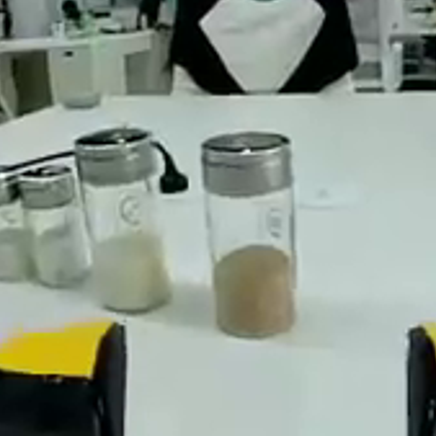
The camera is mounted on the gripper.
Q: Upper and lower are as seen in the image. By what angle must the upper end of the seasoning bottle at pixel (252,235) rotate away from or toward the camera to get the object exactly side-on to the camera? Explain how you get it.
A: Ends: upper (247,133); lower (257,336)
Axis, lower to upper (right, down, forward): (-0.06, -0.92, -0.40)
Result: Turn it away from the camera by 26°.
